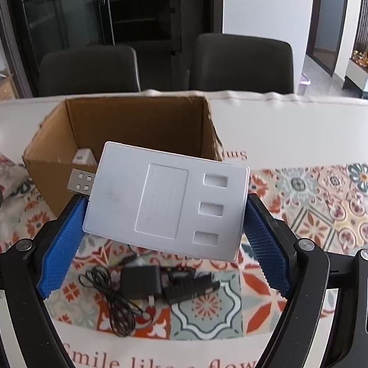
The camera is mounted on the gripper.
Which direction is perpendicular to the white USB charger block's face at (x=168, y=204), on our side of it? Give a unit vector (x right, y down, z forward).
(0.04, -0.16, -0.99)
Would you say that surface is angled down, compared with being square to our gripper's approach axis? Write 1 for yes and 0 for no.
0
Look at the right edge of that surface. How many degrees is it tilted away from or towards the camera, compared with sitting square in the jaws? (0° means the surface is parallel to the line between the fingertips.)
2° towards
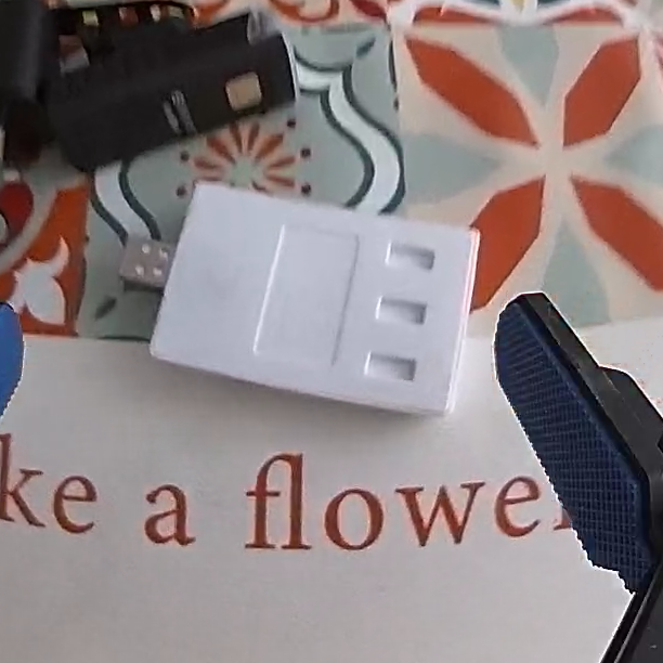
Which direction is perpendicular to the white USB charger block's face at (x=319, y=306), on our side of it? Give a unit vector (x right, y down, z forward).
(0.00, -0.16, -0.99)
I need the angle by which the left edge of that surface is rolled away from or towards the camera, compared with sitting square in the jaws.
6° away
